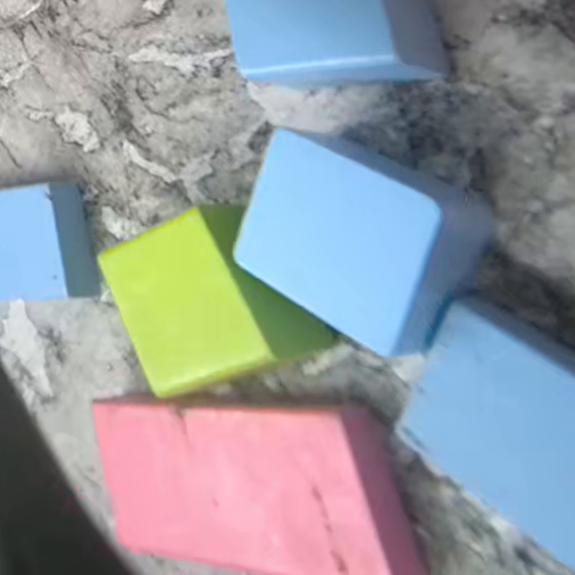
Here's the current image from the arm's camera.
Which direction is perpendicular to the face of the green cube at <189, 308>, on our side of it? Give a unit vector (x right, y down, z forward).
x=-0.41, y=0.11, z=-0.90
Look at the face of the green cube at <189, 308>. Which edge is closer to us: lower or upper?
upper
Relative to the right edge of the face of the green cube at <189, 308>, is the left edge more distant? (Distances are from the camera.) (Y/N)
Y
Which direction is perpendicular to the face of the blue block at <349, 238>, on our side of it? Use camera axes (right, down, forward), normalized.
x=-0.42, y=0.11, z=-0.90
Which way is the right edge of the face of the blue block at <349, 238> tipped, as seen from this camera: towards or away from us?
towards
